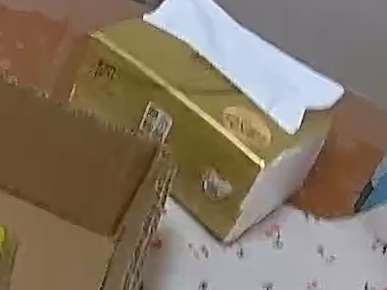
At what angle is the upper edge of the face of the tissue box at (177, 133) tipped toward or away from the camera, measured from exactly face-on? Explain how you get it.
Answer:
Normal (right, down, forward): [-0.54, 0.27, -0.80]
Result: 18 deg toward the camera
